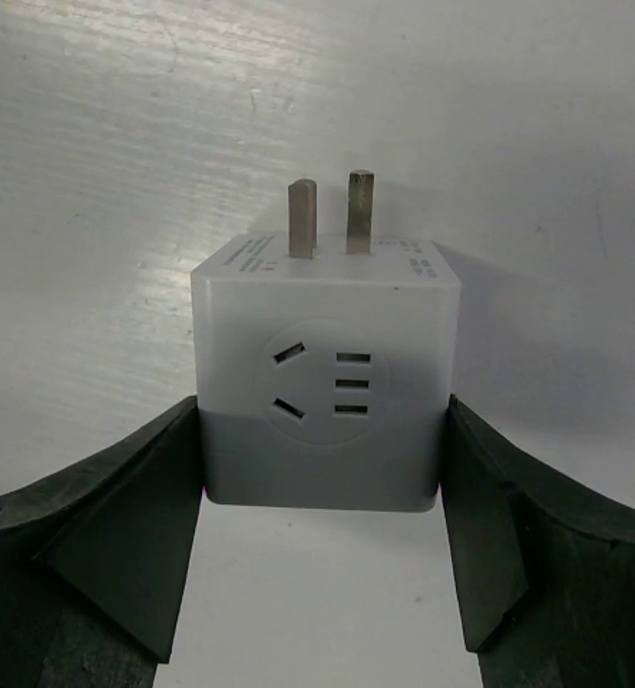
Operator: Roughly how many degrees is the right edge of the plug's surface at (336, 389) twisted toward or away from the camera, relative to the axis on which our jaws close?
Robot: 0°.
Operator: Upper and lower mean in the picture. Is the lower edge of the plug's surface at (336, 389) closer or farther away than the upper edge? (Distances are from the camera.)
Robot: Farther away.
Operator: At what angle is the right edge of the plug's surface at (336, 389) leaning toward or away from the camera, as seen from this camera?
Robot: 1° toward.
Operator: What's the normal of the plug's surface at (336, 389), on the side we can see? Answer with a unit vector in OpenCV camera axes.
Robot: x=-0.05, y=0.32, z=-0.95
